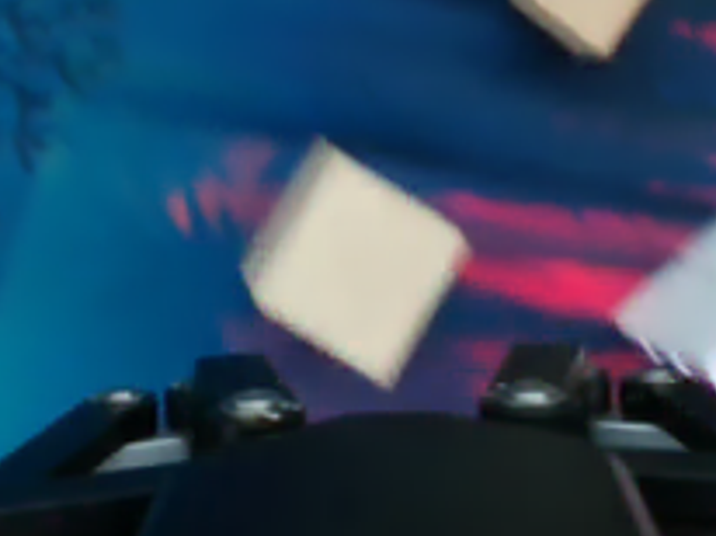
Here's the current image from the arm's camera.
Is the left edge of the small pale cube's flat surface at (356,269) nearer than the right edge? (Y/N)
Y
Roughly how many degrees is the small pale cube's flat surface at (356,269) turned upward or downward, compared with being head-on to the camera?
10° downward
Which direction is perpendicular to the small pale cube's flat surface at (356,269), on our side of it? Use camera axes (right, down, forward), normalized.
(0.14, 0.17, -0.98)
